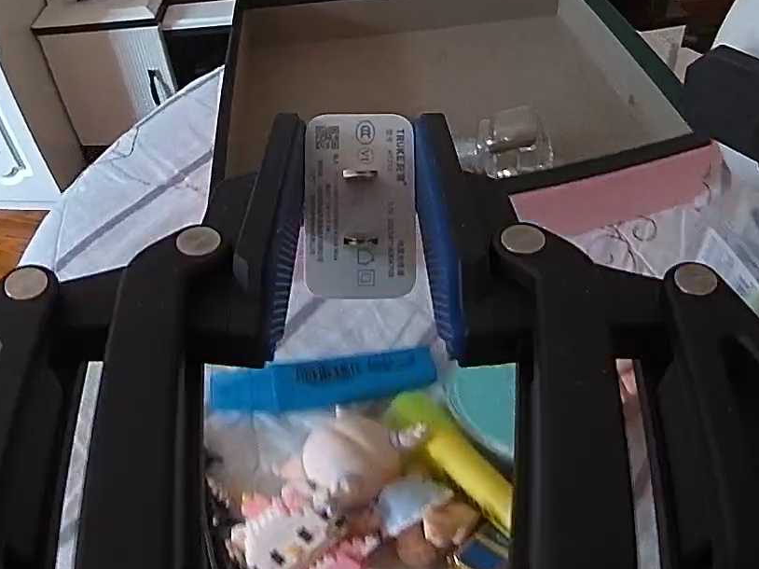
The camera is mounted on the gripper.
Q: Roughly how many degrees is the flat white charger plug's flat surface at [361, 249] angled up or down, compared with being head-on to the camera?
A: 29 degrees down
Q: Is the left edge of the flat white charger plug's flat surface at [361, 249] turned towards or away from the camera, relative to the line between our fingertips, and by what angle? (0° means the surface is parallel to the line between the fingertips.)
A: 5 degrees away from the camera
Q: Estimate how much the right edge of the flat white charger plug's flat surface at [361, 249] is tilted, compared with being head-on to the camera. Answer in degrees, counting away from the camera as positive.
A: -4
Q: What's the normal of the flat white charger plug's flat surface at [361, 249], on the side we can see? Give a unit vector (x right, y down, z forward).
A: x=-0.04, y=0.53, z=-0.85
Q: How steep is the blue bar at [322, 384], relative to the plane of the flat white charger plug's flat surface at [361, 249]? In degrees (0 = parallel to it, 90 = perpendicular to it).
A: 15 degrees
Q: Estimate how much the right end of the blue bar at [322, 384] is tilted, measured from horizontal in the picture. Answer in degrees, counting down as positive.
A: -8
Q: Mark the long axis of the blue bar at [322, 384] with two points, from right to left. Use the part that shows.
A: [438, 362] and [204, 395]
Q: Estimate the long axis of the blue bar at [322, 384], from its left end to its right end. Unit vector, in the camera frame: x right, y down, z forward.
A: x=0.97, y=-0.18, z=0.15
